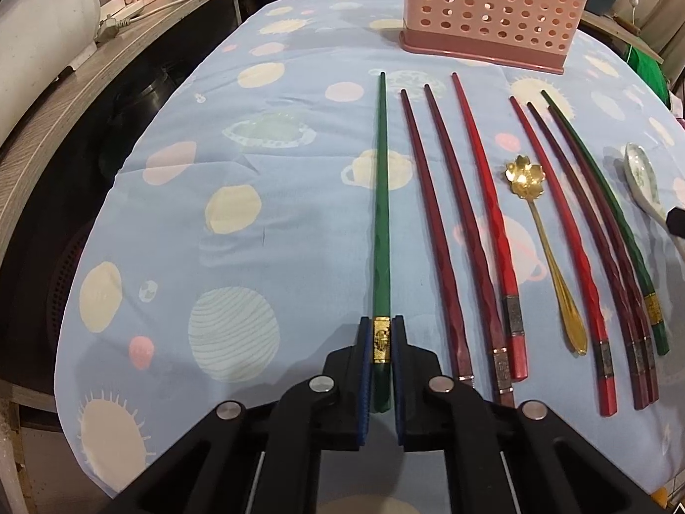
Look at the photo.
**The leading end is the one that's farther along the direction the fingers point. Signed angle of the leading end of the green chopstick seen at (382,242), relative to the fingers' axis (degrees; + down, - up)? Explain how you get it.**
Ends: upper (381,72); lower (382,411)
Axis, lower to upper (right, down, forward): (0.06, -0.88, 0.47)
Fingers: (0.11, -0.30, 0.95)
Result: -45

